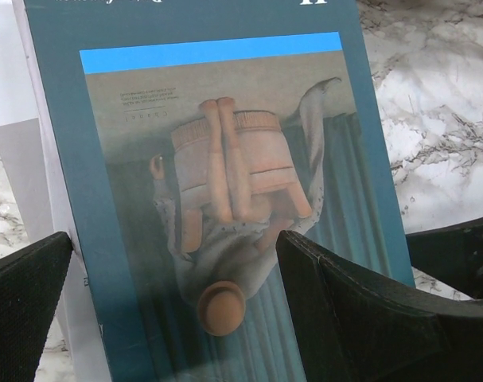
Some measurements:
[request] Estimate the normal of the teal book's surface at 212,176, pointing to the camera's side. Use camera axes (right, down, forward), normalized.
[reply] [0.45, -0.09, -0.89]
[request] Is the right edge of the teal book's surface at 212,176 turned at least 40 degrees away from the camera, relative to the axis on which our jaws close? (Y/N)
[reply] N
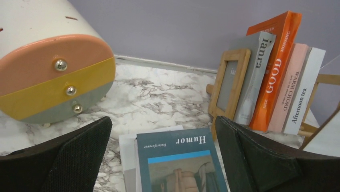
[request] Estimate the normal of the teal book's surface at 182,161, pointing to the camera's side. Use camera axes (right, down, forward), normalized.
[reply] [0.25, -0.53, -0.81]
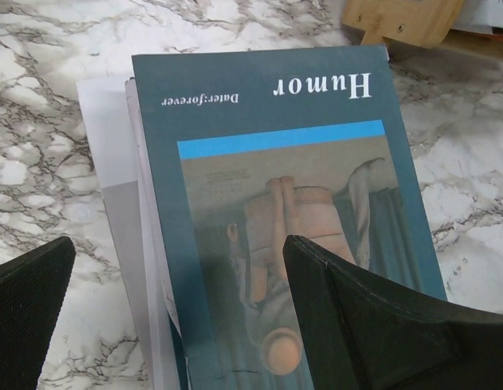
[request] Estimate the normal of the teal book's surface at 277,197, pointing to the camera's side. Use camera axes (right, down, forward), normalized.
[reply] [0.38, -0.18, -0.91]
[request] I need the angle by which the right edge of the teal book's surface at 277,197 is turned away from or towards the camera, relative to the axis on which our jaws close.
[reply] 13 degrees away.
